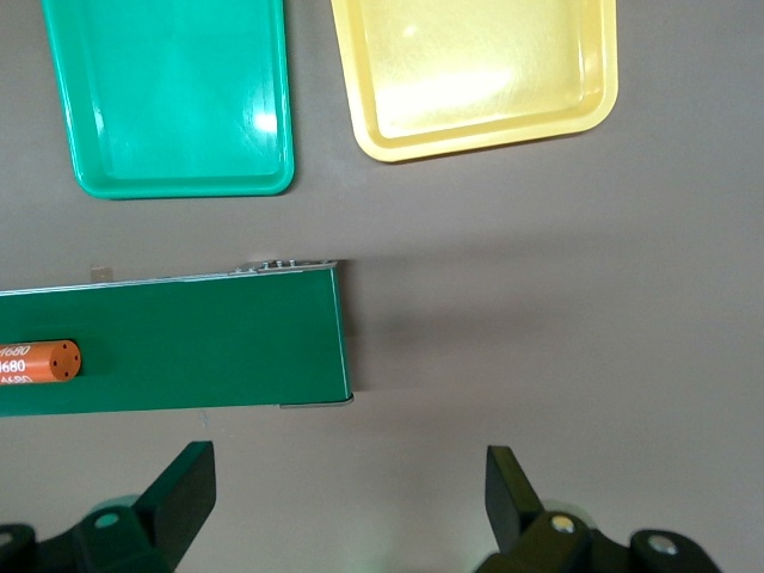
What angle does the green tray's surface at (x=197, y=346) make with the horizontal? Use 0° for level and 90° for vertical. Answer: 1°
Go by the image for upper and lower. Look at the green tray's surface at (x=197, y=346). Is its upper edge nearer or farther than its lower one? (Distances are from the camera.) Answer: nearer
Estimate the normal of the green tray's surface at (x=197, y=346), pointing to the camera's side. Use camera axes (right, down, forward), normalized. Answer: (-0.07, 0.24, -0.97)
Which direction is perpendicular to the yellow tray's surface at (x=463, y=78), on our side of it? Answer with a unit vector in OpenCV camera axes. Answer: (-0.08, 0.25, -0.96)
